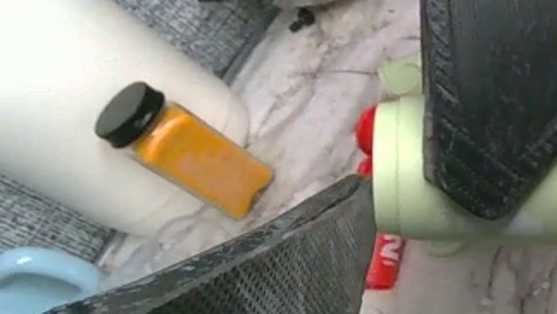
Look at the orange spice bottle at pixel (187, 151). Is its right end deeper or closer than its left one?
deeper
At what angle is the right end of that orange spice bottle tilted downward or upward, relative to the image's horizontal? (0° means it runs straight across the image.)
down by 33 degrees
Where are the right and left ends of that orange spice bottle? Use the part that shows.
(259, 197) and (110, 101)
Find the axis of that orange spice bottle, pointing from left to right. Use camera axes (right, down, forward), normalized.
[0.71, 0.54, 0.46]
